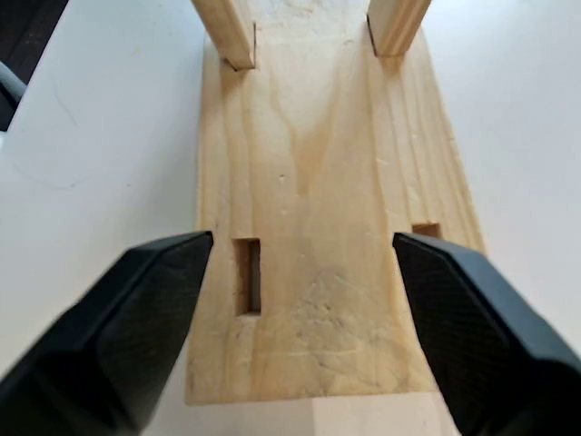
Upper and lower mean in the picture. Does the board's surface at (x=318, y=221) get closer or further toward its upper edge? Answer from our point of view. Further.
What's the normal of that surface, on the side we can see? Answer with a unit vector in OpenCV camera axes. x=-0.03, y=-0.33, z=-0.94
